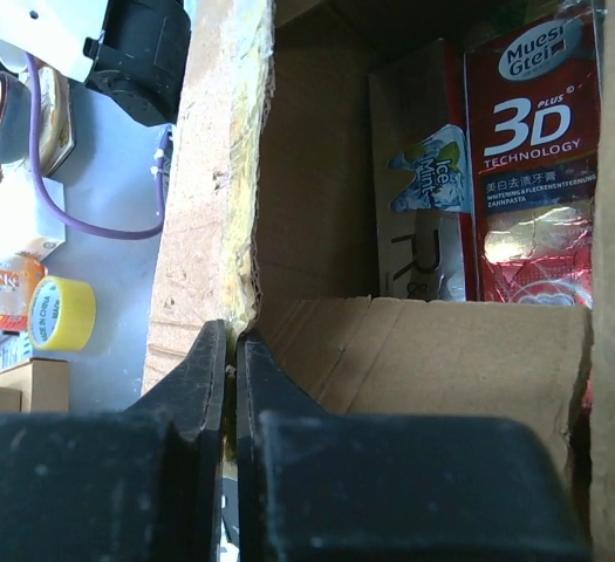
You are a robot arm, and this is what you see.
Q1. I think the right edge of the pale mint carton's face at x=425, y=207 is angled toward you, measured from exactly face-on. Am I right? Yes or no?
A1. Yes

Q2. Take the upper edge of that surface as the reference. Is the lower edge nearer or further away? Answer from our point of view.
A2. Nearer

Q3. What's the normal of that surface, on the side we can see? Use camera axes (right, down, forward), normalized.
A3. (-0.57, -0.12, -0.81)

